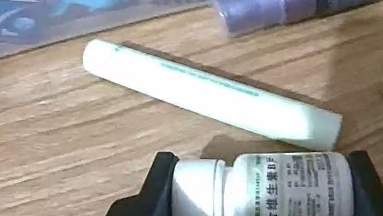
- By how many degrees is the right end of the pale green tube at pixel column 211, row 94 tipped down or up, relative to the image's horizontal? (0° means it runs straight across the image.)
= Down by 18°.
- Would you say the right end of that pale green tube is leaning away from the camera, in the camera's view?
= No.
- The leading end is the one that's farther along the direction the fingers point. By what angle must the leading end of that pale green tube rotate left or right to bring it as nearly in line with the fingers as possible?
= Turn it right by 74°.
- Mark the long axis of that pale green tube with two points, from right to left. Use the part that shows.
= column 340, row 134 and column 83, row 50
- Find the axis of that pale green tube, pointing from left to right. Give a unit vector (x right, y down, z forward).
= [0.89, 0.31, -0.32]
